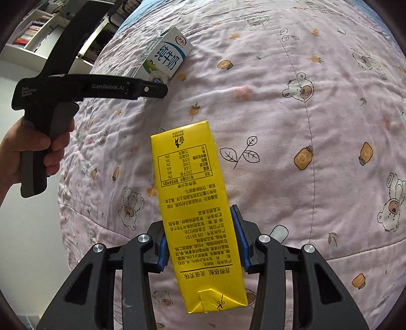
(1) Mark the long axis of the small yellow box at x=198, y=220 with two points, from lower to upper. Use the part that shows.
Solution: x=217, y=312 and x=181, y=124
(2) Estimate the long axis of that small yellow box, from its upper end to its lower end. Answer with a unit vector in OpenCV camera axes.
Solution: x=0.19, y=0.95, z=-0.27
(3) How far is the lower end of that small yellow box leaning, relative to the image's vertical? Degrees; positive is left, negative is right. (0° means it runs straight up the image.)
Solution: -11
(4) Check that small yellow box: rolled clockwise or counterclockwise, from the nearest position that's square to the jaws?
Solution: counterclockwise
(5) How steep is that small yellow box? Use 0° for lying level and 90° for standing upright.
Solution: 0 deg
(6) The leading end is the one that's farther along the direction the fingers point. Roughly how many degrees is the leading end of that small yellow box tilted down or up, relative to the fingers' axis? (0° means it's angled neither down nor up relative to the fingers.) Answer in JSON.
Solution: {"direction": "up", "degrees": 61}
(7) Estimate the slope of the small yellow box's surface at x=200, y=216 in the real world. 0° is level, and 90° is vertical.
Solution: 21 deg
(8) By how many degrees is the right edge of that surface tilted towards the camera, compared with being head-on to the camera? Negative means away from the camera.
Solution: 5
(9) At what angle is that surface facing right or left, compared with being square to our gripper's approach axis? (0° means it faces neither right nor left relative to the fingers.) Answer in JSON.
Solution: {"direction": "left", "degrees": 6}
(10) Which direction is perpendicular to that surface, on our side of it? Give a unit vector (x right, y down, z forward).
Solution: x=-0.08, y=-0.25, z=-0.96
